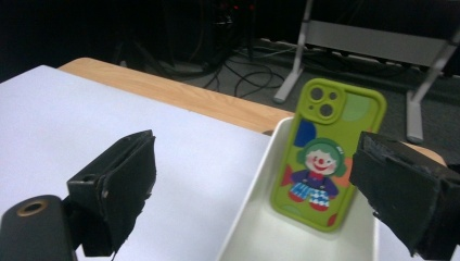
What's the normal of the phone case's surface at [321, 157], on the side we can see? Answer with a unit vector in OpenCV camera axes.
[-0.39, 0.17, -0.90]
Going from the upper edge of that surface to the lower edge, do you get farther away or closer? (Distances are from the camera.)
Farther away
